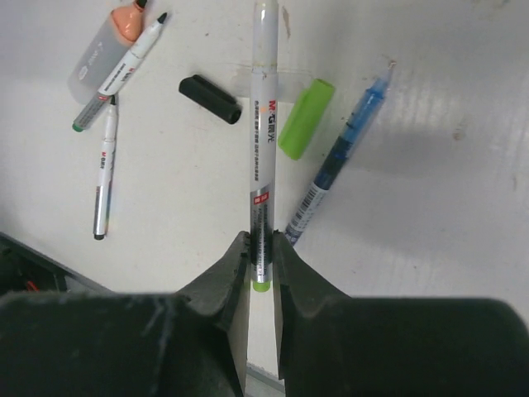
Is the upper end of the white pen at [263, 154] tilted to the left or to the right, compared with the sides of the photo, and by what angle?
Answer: 1° right
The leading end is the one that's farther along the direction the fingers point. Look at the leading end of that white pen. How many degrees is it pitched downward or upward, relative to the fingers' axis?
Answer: 65° up
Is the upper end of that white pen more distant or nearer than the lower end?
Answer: nearer
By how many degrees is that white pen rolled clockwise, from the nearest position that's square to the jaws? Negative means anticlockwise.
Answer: 1
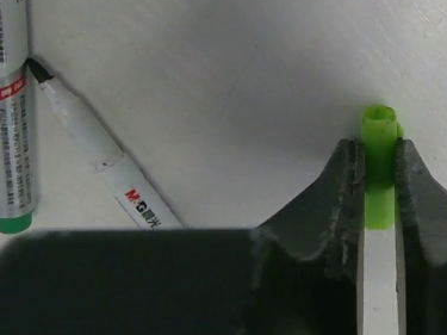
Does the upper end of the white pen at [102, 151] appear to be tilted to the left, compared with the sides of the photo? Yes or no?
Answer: yes
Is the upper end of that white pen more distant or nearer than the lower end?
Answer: nearer
